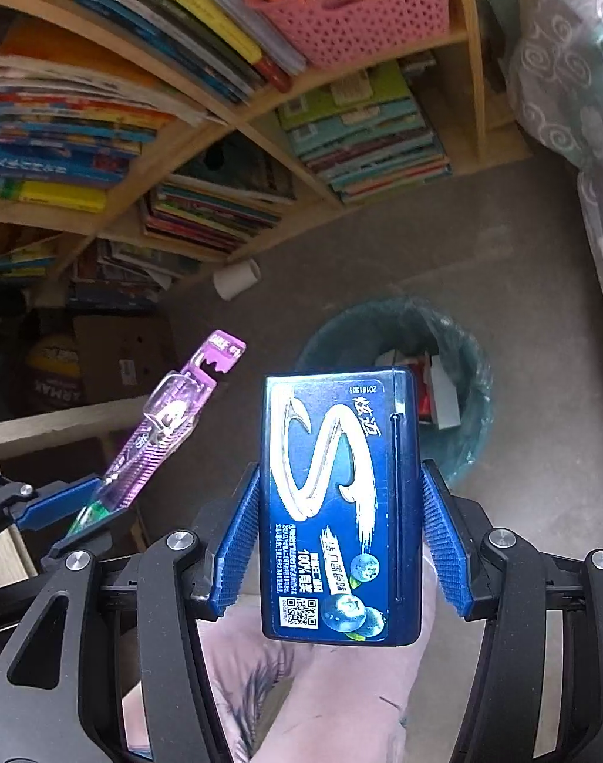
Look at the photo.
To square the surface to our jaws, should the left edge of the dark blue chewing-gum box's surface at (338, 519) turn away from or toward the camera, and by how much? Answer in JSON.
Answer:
{"turn": "toward", "degrees": 6}
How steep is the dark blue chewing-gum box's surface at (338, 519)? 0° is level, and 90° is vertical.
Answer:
26°
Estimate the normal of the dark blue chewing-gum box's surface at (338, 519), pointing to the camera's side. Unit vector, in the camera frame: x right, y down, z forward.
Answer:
(-0.20, -0.31, -0.93)
